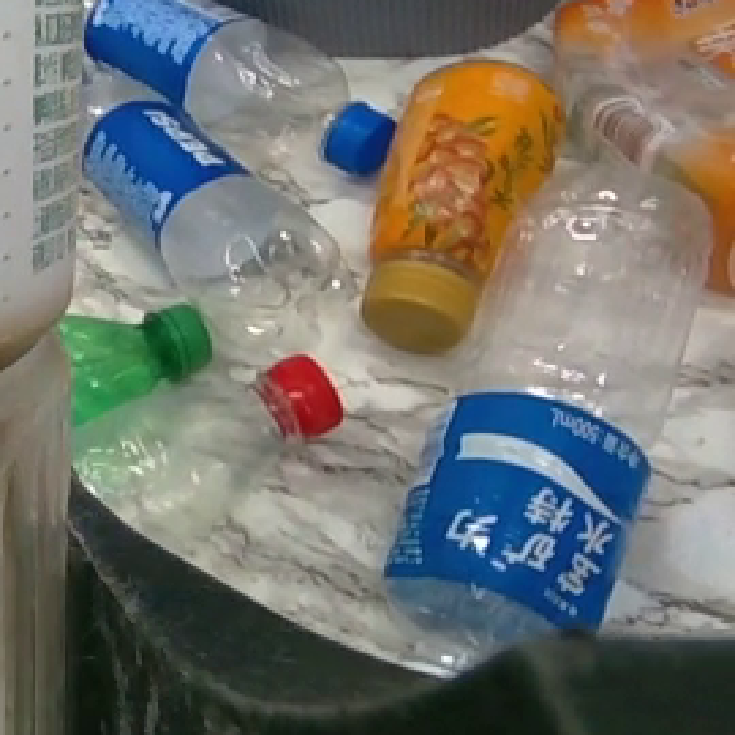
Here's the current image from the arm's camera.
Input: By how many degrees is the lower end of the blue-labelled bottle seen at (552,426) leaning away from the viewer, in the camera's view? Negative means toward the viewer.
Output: -27
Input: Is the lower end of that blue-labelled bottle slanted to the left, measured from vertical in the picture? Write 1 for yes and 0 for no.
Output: 1
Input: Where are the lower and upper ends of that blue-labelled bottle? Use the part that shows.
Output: (461,672) and (646,167)
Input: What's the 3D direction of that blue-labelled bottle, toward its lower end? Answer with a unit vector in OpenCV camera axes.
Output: x=-0.33, y=0.84, z=-0.44
